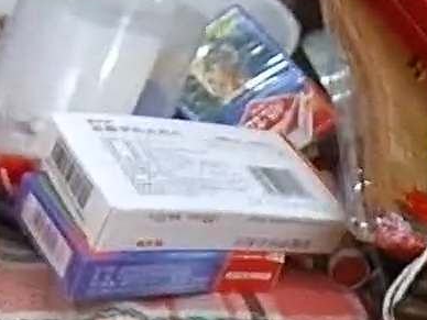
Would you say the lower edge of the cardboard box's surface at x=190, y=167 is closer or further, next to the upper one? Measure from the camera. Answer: Closer
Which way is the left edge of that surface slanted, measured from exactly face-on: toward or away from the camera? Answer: Toward
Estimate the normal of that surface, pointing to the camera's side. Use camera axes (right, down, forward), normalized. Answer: [0.41, -0.80, -0.43]
